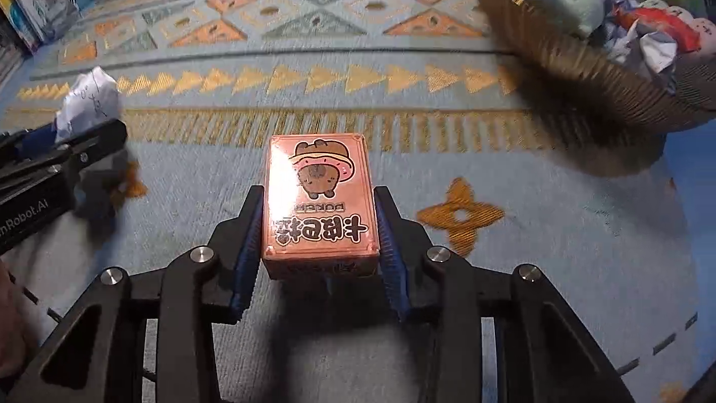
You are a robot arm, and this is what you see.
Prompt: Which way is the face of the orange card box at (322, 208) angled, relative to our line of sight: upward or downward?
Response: up

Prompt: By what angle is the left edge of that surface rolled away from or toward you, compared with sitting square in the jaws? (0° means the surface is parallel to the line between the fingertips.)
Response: 3° away

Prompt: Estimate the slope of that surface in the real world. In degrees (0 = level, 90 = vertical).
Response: 6°

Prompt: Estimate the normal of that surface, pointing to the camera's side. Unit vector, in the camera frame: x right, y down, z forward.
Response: [0.07, -0.46, -0.89]

